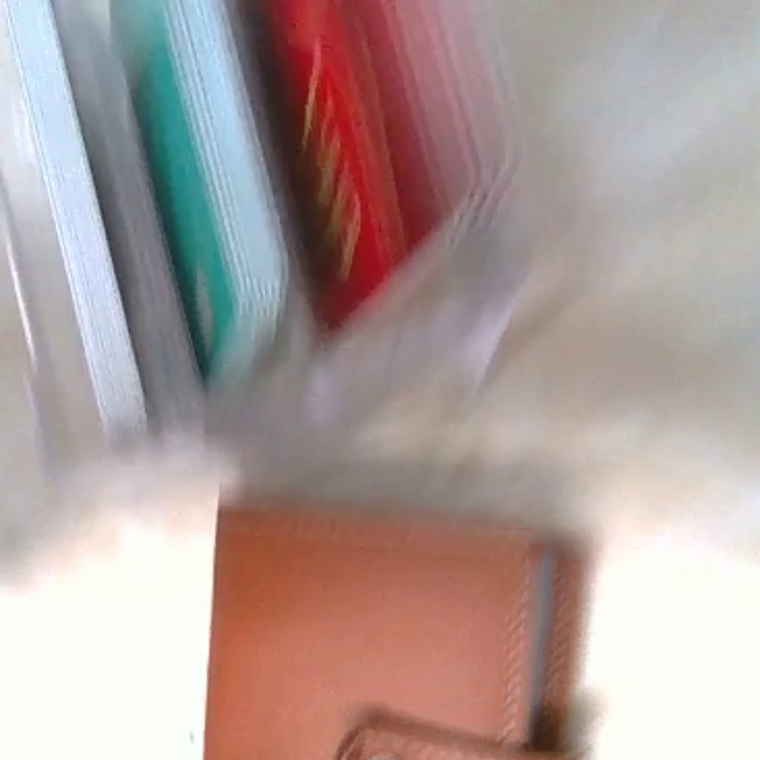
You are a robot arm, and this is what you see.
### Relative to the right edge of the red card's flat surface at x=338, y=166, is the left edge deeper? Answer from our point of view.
Yes.

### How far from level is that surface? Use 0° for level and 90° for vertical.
26 degrees.

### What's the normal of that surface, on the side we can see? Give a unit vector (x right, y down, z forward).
x=-0.71, y=0.08, z=-0.70

